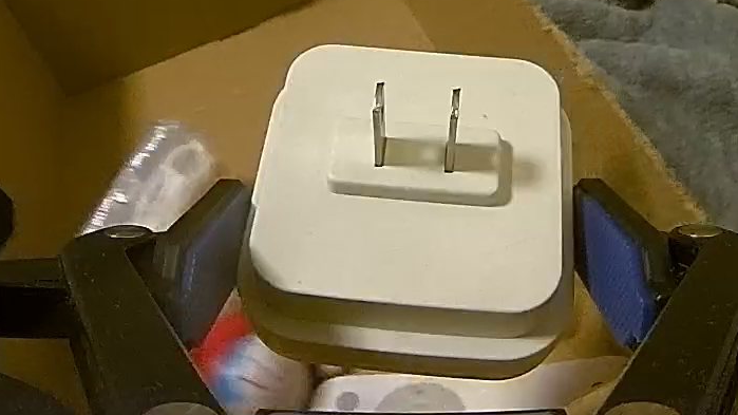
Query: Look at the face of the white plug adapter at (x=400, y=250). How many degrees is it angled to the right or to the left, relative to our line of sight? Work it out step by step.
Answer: Normal (right, down, forward): x=-0.05, y=-0.53, z=-0.85
Result: 1° left
